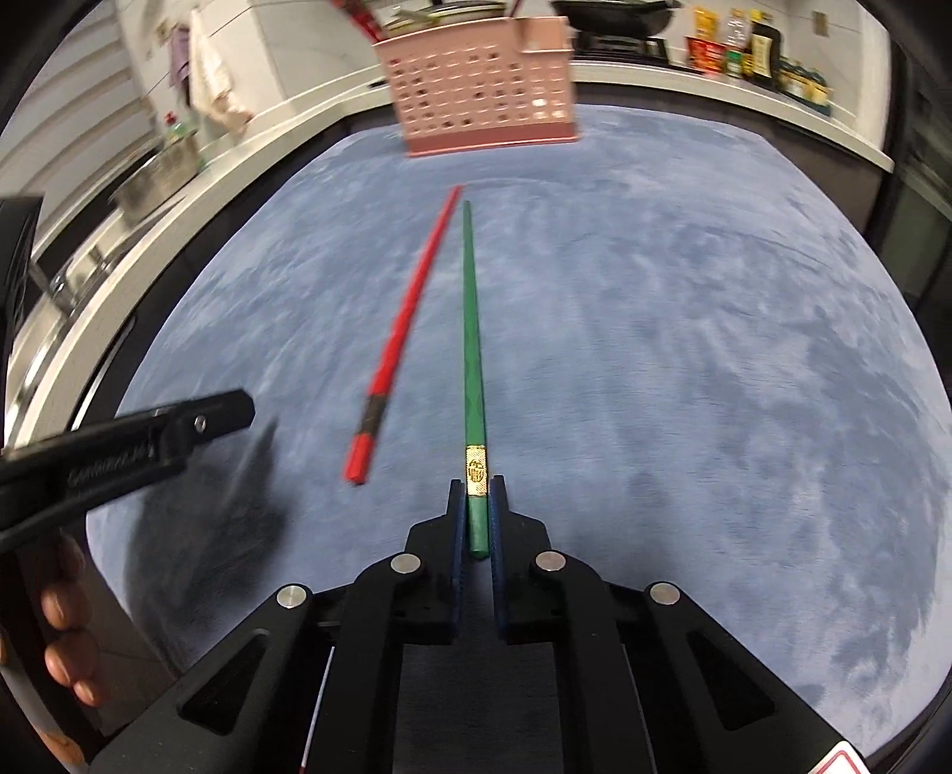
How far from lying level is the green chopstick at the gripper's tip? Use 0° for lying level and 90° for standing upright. 2 deg
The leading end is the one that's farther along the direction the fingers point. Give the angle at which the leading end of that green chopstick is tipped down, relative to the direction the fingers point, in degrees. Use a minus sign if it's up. -41
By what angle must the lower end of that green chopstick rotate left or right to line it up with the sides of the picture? turn it left by 2 deg
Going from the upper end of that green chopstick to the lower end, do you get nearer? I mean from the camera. yep
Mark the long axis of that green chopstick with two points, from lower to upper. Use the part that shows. (480,560) and (466,200)
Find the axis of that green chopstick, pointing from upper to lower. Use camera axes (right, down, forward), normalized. [0.03, 0.80, -0.60]
